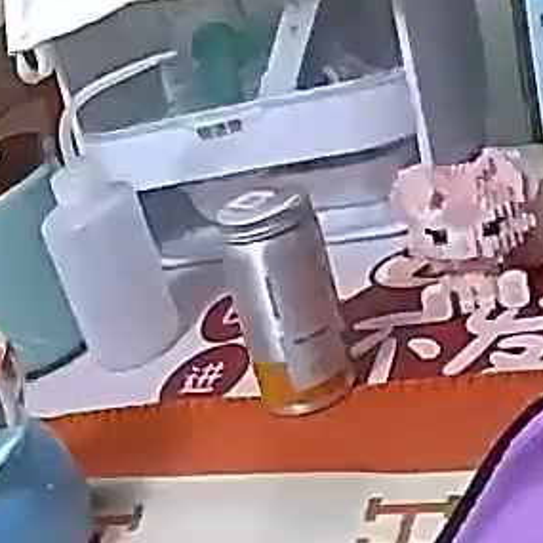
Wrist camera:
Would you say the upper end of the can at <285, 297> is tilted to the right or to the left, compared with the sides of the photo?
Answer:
To the left.
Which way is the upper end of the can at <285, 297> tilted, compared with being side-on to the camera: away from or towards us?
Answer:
Towards us.
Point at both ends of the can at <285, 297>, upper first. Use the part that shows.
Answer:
<258, 183> and <315, 410>
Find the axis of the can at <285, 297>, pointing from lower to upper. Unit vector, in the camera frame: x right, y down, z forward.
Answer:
(-0.26, -0.91, -0.32)
